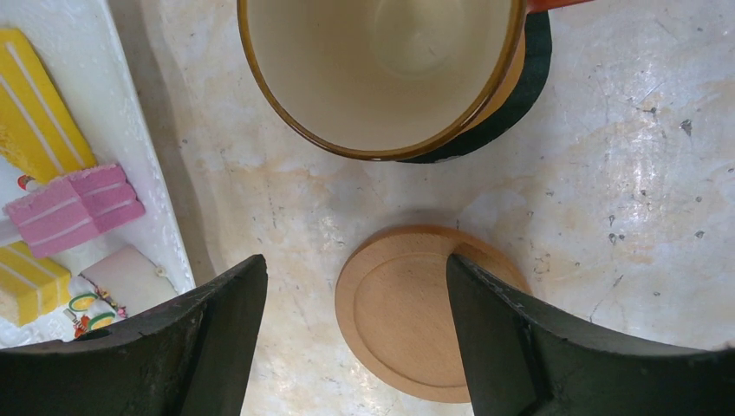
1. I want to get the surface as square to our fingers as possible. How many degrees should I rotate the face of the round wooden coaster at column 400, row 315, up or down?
Turn it 29 degrees down.
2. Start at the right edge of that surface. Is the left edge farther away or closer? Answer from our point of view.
Farther away.
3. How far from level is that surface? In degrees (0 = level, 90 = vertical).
1 degree.
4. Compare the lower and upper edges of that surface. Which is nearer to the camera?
Upper.
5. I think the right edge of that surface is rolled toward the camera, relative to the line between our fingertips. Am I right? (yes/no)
Yes.
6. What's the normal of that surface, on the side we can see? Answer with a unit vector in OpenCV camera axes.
[-0.33, 0.33, -0.89]
